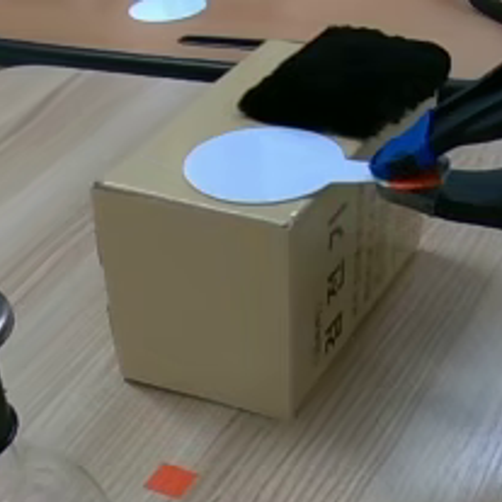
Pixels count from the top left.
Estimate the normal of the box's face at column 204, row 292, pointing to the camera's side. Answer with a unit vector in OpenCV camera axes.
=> x=-0.45, y=0.41, z=-0.79
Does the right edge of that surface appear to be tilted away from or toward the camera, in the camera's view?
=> Toward the camera.
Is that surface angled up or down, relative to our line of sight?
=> Down.
